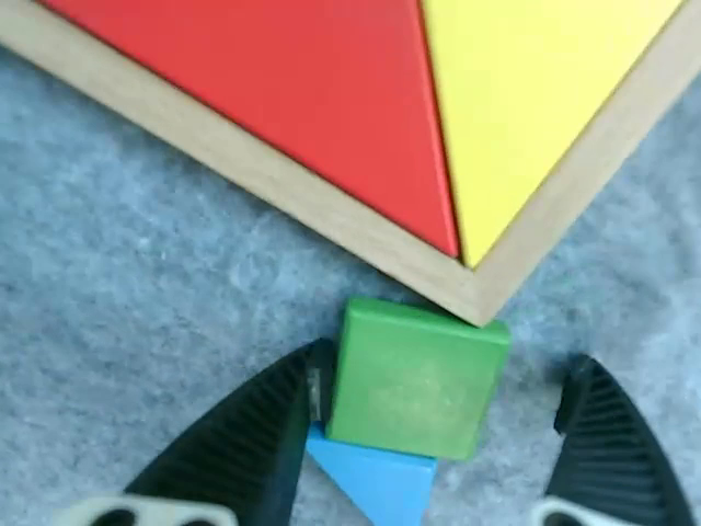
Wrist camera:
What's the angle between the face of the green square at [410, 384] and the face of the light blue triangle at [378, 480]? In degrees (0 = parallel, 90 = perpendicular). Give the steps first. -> Normal (right, down, forward): (-0.05, 0.36, -0.93)
Other normal: (-0.08, 0.38, -0.92)
Result: 2°.
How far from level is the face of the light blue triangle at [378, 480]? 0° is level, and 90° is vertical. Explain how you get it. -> Normal (right, down, forward): (-0.08, 0.38, -0.92)
Up: (-0.05, 0.36, -0.93)
Result: 2°.
